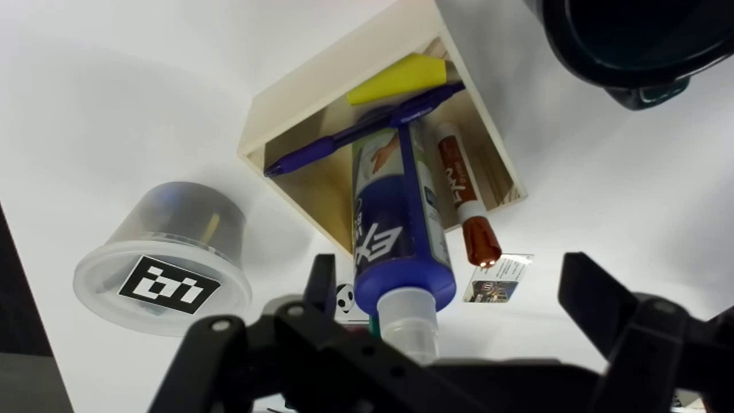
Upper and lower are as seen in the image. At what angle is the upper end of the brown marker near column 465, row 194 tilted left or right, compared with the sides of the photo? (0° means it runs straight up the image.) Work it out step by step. Ends: upper column 443, row 123; lower column 488, row 267
Result: 18° left
